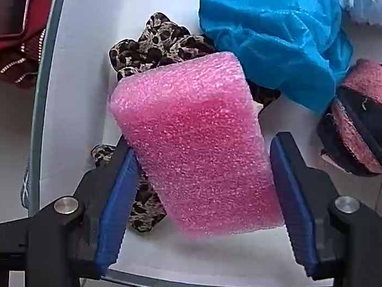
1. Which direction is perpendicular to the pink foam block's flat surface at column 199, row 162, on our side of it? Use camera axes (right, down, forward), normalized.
[-0.03, 0.55, -0.83]
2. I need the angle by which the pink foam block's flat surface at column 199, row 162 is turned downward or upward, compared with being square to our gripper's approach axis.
3 degrees down
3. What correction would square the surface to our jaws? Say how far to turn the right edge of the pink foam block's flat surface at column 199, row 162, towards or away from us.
0 degrees
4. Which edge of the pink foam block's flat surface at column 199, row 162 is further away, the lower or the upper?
Lower
